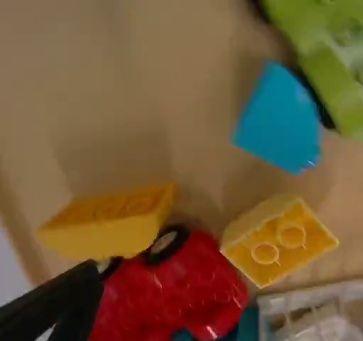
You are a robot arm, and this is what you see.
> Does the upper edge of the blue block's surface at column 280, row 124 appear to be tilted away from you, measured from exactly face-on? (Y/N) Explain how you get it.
Normal (right, down, forward): x=-0.26, y=0.42, z=-0.87
Result: N
